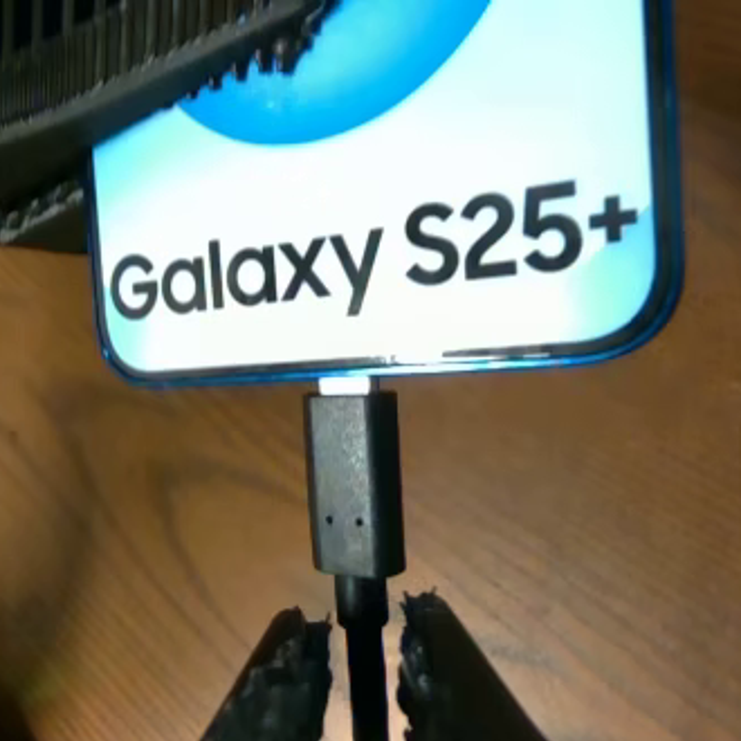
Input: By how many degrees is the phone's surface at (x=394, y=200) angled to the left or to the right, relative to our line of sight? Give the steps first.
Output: Normal (right, down, forward): (-0.37, 0.05, -0.93)
Result: Left by 20°
